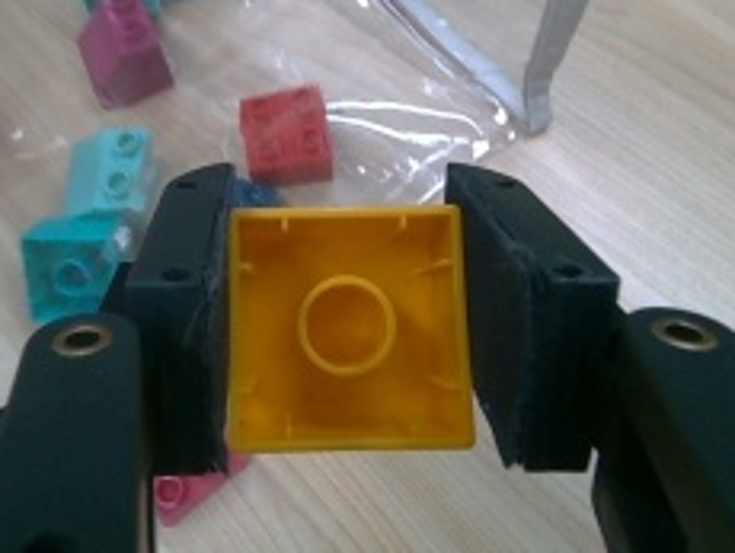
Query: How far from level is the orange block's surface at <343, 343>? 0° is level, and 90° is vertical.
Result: 15°
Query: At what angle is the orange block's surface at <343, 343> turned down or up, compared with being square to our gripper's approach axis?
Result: 27° up
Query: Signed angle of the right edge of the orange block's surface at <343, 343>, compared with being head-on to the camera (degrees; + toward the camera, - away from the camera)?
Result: -3
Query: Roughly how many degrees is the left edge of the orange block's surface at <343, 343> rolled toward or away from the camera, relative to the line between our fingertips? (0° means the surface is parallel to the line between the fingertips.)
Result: 2° away from the camera
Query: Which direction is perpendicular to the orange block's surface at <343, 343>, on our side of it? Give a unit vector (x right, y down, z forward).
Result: (0.09, -0.02, -1.00)
